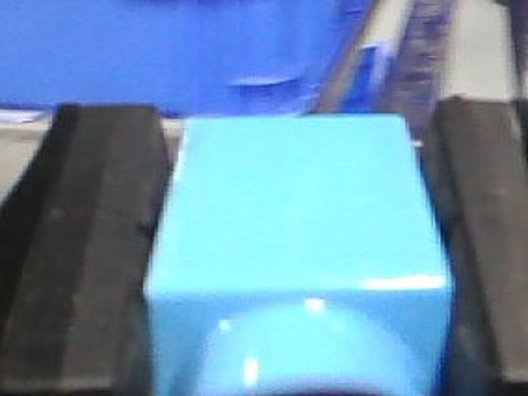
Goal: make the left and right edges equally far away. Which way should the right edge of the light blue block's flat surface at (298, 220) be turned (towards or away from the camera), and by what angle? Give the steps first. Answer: Normal (right, down, forward): [0.01, -0.82, -0.58]
Result: turn it 2° towards the camera
